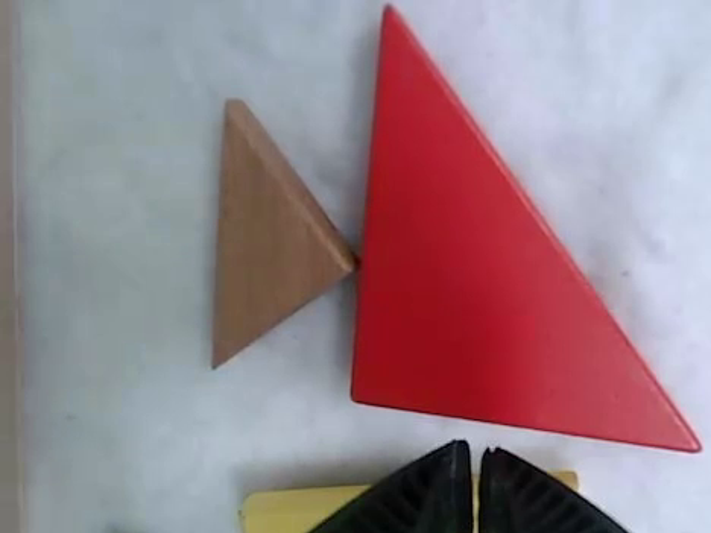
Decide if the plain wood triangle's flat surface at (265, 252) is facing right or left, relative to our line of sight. left
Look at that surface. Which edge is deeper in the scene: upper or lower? the lower edge
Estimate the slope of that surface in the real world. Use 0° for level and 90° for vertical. 3°
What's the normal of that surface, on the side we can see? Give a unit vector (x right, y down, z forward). [-0.30, 0.19, -0.93]
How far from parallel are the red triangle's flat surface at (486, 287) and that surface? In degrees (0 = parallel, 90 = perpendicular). 5°
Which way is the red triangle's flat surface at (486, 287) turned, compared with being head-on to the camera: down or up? down
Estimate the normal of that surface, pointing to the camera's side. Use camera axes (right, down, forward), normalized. [-0.21, 0.20, -0.96]
